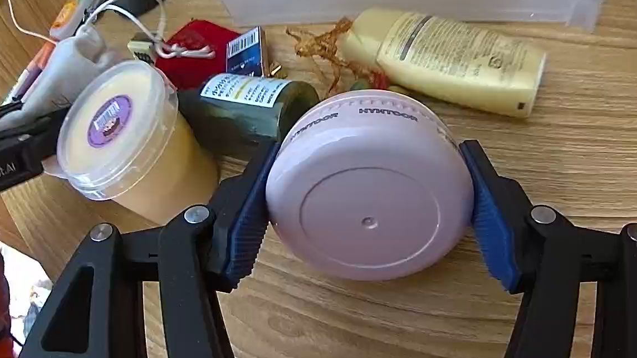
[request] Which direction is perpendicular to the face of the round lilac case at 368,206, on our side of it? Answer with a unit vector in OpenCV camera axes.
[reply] (-0.14, 0.54, -0.83)
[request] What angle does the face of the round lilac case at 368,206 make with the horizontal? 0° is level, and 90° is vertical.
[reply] 57°.
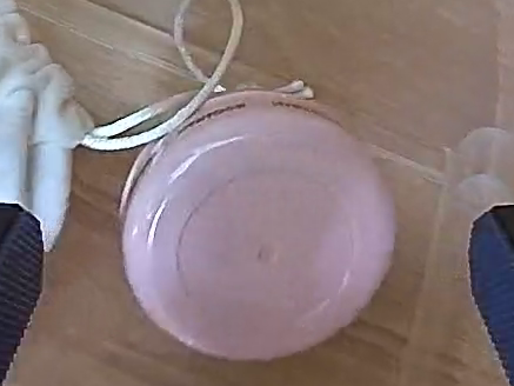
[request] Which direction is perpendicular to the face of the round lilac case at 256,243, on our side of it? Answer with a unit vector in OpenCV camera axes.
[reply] (0.11, 0.32, -0.94)
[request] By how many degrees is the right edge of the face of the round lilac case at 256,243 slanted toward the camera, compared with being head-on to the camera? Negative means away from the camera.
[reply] -7
